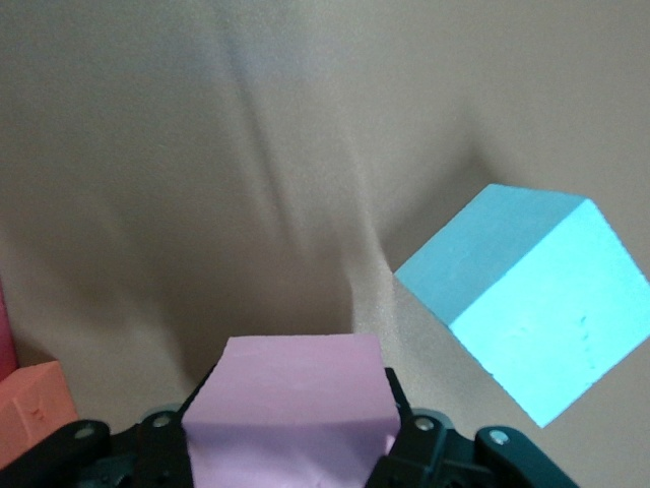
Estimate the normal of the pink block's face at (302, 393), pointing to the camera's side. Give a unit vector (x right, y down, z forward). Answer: x=-0.03, y=-0.96, z=-0.27
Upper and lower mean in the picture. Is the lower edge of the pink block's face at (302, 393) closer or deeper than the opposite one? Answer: Closer.
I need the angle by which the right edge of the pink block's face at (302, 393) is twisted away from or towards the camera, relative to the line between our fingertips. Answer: 0 deg.
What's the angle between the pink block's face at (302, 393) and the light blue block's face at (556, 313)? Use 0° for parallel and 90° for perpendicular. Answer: 87 deg.
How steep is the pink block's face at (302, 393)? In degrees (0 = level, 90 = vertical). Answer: 87 deg.
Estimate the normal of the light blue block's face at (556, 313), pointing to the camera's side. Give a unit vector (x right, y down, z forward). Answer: x=0.12, y=0.21, z=-0.97
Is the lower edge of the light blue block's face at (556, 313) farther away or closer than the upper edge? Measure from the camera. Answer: Farther away.
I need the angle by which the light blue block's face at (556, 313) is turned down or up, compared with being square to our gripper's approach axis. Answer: Down by 8 deg.
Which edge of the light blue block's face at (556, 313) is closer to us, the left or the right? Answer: The left edge.
